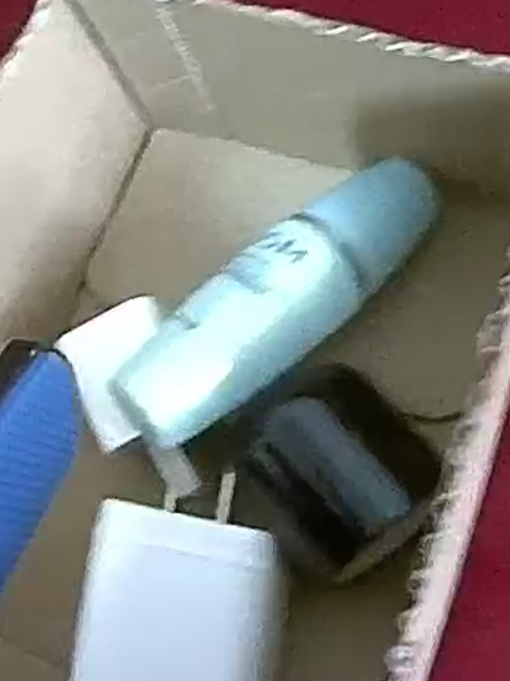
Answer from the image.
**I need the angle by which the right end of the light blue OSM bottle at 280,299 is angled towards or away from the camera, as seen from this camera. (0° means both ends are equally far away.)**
20° away from the camera

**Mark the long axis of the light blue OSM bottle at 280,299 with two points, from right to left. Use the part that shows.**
426,174 and 135,423

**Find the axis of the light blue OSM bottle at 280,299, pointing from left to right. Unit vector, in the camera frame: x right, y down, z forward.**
(0.73, -0.63, 0.28)

